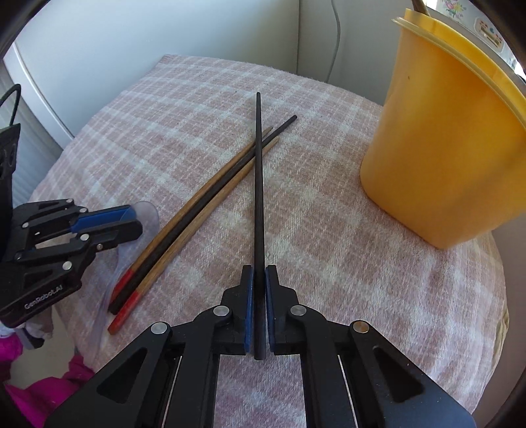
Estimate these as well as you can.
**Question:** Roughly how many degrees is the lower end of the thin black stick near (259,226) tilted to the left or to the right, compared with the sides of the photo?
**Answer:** 0°

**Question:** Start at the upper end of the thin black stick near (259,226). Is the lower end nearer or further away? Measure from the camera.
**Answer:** Nearer

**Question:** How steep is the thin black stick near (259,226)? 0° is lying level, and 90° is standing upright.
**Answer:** 0°

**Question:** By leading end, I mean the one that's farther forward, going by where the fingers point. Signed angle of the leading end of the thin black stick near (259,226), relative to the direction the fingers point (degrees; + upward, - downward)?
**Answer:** 51

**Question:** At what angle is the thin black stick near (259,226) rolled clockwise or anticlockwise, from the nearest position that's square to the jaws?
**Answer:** 1° anticlockwise

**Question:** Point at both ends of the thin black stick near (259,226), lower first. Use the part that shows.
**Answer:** (260,360) and (258,92)

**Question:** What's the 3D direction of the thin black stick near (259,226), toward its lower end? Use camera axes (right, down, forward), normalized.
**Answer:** x=0.02, y=0.90, z=-0.43

